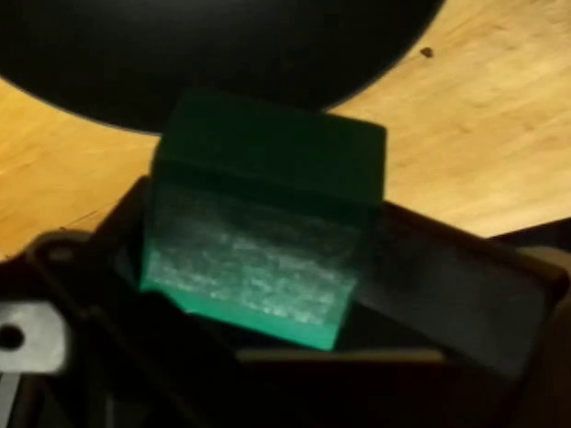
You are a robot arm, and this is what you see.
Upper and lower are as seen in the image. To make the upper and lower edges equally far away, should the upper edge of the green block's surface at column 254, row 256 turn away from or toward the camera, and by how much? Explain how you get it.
Normal (right, down, forward): x=-0.10, y=0.57, z=-0.81
Result: Turn it 39° away from the camera
